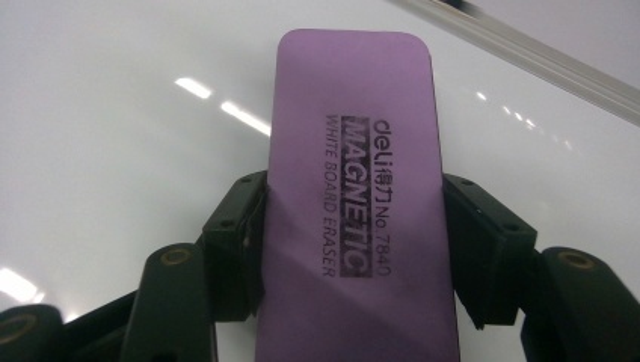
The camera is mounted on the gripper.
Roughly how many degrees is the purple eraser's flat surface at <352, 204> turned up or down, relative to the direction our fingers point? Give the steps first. Normal (right, down, forward): x=0.00, y=-0.27, z=-0.96
Fingers: x=-0.01, y=-0.31, z=0.95
Result: 33° up
